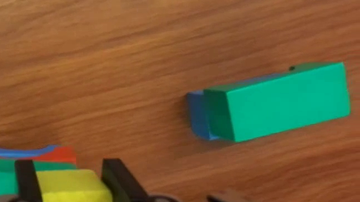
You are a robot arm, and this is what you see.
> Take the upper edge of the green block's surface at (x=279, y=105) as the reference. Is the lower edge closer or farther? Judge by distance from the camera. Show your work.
Normal (right, down, forward): [0.31, 0.12, -0.94]
Result: farther
